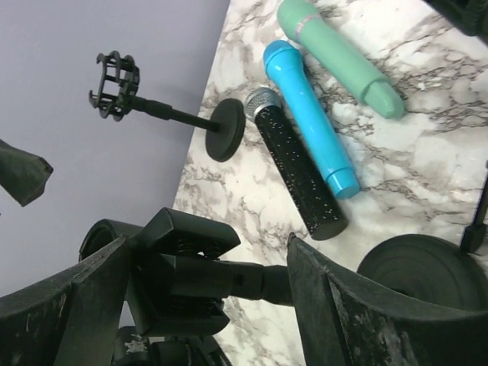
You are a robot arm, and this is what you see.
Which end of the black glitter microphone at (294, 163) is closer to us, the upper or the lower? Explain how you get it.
Ends: upper (255, 90); lower (334, 236)
Axis, lower to upper (right, down, forward): [-0.30, -0.74, 0.60]
Result: lower
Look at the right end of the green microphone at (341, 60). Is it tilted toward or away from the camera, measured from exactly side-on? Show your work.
Ends: right (400, 116); left (281, 3)
Axis, left to right (right, down, forward): [0.35, 0.72, -0.60]
Result: toward
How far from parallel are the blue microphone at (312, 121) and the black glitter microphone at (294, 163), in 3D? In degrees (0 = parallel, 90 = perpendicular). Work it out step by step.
Ends: upper (273, 41); lower (349, 197)
Axis, lower to upper (right, down, forward): [-0.25, -0.82, 0.52]
Other ends: upper (255, 90); lower (334, 236)
Other axis, lower to upper: [-0.30, -0.74, 0.60]
Result: 7°
